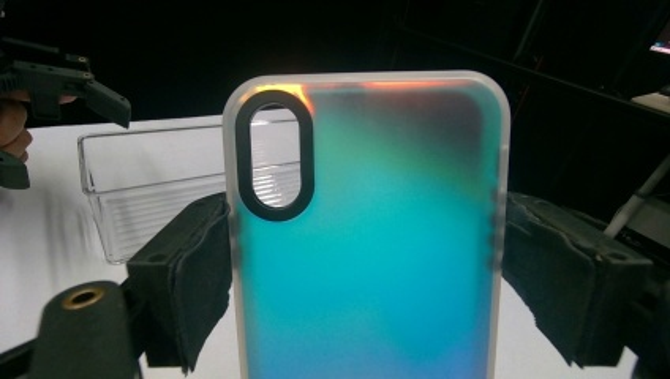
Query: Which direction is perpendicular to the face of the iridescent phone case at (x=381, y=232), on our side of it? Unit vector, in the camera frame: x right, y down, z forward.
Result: x=-0.02, y=0.15, z=-0.99
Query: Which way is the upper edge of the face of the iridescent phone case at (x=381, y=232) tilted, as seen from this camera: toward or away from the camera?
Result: toward
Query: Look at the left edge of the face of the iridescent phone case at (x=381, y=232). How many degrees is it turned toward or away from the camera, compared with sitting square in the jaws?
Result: 2 degrees away
